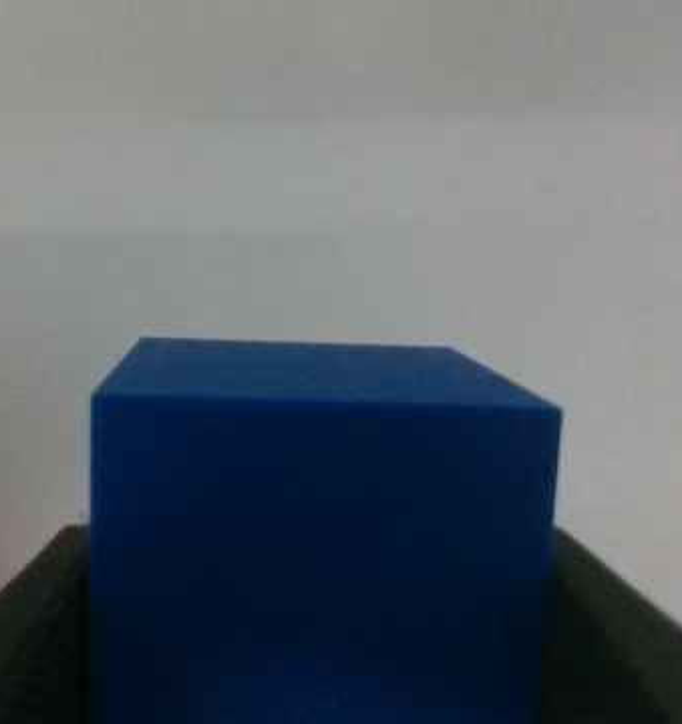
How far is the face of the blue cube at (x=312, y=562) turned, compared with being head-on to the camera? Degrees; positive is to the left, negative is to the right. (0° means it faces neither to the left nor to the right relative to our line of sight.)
-8
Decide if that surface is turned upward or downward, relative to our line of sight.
down
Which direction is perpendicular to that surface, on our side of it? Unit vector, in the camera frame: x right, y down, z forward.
x=0.17, y=0.10, z=-0.98
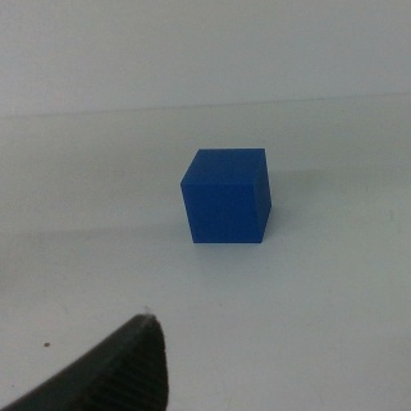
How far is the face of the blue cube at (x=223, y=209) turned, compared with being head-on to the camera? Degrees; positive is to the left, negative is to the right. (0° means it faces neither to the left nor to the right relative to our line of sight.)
11
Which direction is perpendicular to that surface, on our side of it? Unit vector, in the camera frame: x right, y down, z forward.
x=-0.18, y=0.60, z=-0.78
